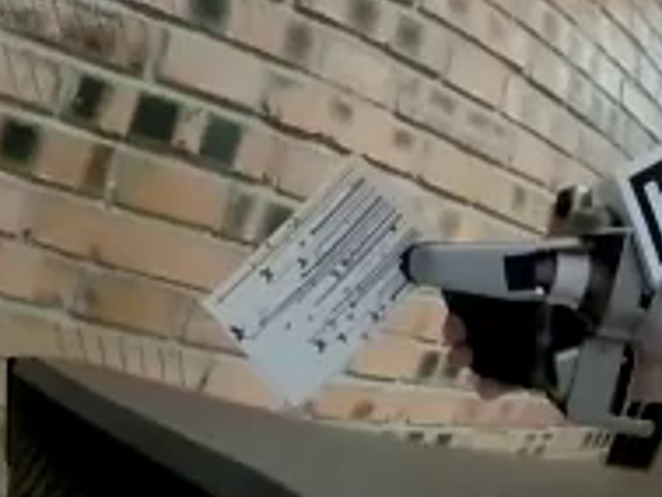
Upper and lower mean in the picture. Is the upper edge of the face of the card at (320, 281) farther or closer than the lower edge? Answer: closer
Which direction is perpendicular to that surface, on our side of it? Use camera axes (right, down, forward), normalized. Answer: (0.26, 0.12, -0.96)
